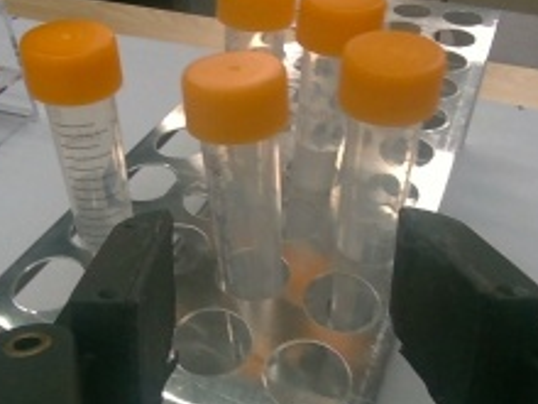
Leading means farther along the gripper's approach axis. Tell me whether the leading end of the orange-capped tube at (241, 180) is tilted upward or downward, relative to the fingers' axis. Downward
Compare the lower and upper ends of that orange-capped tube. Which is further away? The lower end
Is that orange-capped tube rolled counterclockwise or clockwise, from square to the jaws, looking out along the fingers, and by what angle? 4 deg counterclockwise
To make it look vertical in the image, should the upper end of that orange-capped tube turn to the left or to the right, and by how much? Turn it 5 deg to the right
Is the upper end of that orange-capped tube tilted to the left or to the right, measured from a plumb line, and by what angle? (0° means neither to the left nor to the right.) 3 deg to the left
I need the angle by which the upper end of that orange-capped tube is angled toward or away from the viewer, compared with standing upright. 1 deg away from the viewer
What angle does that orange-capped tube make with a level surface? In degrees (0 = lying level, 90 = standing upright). 87 deg
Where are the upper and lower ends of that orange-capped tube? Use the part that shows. (231, 53) and (251, 299)
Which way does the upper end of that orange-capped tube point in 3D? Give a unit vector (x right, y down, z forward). x=-0.03, y=-0.78, z=-0.63
